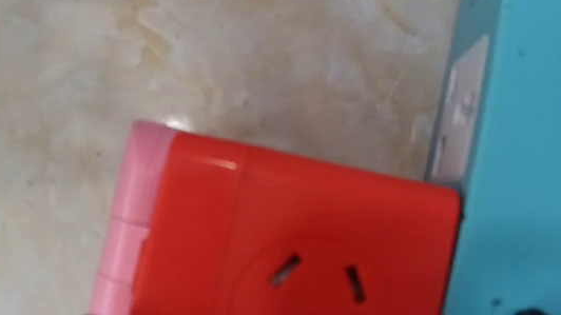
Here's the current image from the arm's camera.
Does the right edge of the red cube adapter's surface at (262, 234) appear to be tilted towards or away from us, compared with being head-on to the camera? towards us
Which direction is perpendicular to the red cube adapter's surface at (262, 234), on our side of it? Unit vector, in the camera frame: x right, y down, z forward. [-0.14, -0.12, -0.98]
